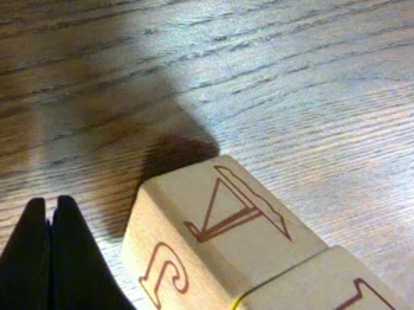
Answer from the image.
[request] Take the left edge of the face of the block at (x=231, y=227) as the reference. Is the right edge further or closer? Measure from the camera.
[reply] further
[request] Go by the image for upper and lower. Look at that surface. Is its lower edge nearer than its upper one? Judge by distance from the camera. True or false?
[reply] true
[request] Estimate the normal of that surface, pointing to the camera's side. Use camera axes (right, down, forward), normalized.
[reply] [0.23, -0.70, -0.67]
